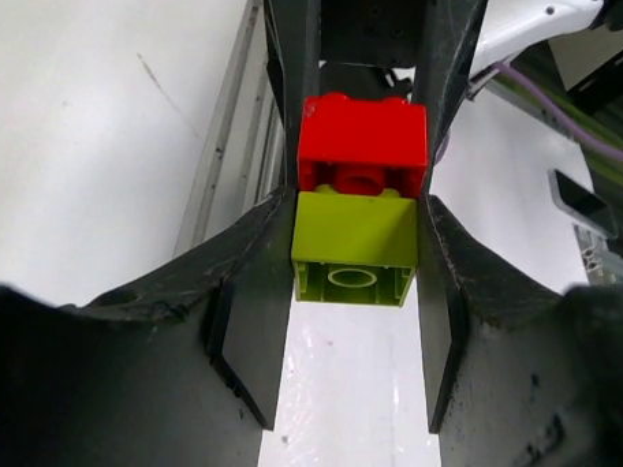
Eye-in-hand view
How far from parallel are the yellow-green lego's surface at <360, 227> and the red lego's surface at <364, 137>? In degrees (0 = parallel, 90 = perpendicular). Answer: 15°
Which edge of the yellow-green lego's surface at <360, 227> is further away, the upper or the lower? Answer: upper
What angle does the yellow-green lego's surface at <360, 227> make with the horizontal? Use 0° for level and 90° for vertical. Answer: 38°
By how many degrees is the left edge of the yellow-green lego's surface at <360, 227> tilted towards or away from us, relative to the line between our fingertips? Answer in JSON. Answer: {"direction": "towards", "degrees": 5}
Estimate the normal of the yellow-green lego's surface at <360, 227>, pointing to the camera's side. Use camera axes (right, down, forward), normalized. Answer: [-0.04, -0.14, -0.99]
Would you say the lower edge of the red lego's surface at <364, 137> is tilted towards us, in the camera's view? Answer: yes
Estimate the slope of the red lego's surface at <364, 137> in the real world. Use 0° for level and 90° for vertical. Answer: 33°
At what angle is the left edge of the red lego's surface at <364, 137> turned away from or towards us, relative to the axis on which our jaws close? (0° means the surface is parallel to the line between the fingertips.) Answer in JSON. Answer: {"direction": "towards", "degrees": 4}
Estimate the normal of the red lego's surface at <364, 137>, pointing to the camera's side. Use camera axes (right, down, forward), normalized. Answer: [-0.03, -0.39, -0.92]
